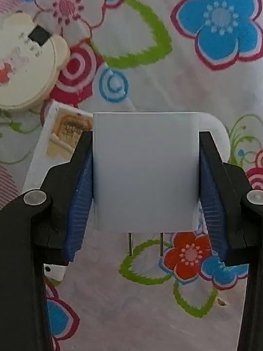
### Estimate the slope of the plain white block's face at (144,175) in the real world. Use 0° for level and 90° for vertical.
10 degrees

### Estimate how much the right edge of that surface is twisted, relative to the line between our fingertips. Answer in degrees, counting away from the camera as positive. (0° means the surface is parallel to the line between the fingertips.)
-1

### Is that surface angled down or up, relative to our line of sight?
down

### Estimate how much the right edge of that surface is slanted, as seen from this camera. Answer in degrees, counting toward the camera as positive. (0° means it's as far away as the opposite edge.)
1

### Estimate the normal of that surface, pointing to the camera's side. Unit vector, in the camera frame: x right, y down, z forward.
(-0.06, 0.19, -0.98)

